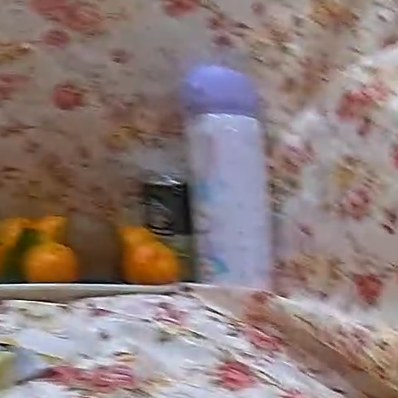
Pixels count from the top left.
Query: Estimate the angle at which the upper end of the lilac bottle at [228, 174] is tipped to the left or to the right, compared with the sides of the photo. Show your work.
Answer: Ends: upper [214, 65]; lower [234, 286]
Result: to the left by 5°
